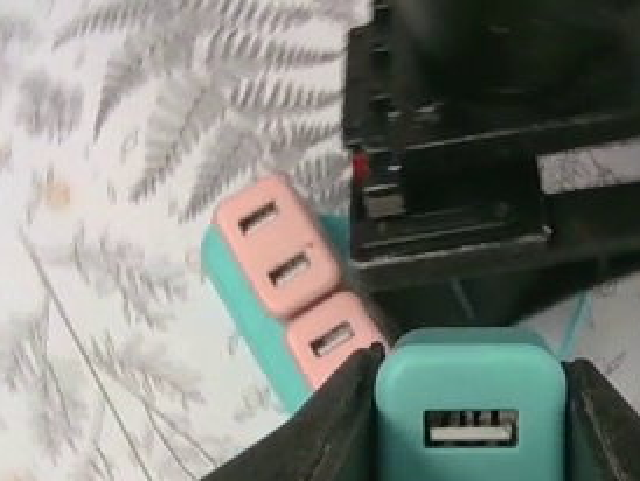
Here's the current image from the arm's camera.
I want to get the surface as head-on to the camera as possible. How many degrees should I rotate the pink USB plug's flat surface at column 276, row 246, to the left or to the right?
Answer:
turn it right by 8°
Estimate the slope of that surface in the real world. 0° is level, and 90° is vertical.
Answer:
4°
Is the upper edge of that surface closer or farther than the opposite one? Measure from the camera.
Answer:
farther
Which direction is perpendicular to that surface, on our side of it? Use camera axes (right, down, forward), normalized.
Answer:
(-0.09, -0.32, -0.94)
